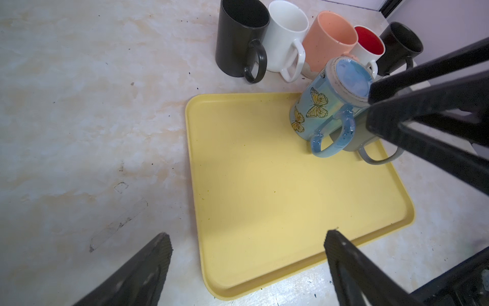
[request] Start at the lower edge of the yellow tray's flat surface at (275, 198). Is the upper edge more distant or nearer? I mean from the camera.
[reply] more distant
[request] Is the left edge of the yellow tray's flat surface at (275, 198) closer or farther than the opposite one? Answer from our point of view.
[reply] closer
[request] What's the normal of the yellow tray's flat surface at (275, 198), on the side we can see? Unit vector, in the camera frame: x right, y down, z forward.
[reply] x=0.24, y=-0.35, z=-0.90
